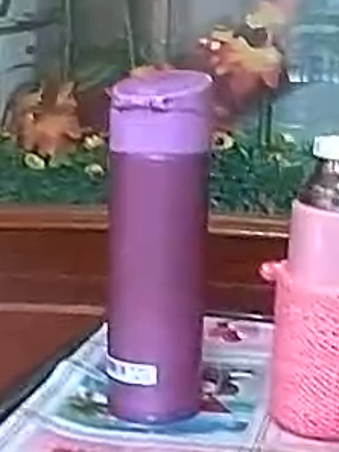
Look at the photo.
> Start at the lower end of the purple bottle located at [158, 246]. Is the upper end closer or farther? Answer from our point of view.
closer
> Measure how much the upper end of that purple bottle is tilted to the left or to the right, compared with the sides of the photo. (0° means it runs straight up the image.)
right by 3 degrees
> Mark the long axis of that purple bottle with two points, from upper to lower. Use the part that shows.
[168, 69] and [149, 423]
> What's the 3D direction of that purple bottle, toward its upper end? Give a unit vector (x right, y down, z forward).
x=0.05, y=-0.98, z=-0.17
